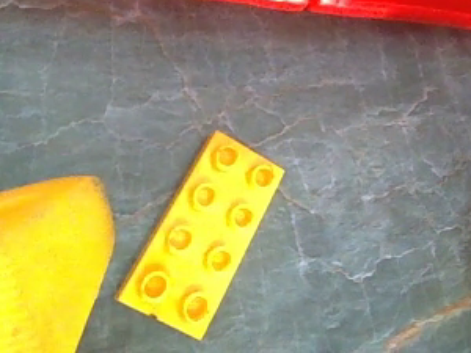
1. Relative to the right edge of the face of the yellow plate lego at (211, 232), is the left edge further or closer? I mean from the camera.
closer
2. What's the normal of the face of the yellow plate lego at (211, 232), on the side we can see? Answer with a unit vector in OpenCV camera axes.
[0.27, -0.11, -0.96]
